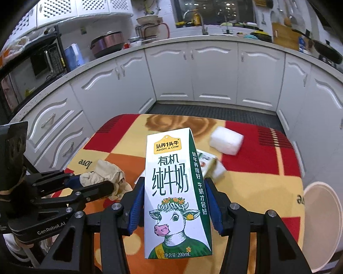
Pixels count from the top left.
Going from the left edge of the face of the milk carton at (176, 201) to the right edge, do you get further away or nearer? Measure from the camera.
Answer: nearer
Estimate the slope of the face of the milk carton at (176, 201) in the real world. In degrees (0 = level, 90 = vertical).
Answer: 7 deg
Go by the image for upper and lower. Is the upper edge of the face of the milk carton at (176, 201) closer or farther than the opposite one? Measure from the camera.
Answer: farther
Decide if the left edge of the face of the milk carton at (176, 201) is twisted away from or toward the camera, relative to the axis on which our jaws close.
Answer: away
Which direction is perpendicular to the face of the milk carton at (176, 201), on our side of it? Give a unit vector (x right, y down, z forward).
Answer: (-0.22, -0.65, -0.72)
